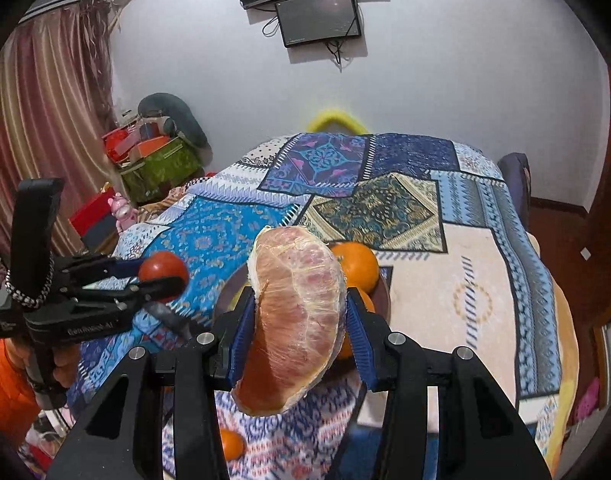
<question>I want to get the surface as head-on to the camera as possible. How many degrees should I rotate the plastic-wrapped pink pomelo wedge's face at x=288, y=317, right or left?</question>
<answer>Turn it 8° right.</answer>
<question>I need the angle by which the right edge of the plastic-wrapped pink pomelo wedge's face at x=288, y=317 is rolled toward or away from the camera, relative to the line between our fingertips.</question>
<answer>6° toward.</answer>
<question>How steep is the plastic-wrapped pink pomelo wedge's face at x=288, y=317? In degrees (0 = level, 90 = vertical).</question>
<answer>31°.</answer>
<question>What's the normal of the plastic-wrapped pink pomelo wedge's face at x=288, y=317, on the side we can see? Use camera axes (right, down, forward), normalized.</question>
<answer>[-0.08, -0.31, -0.95]</answer>
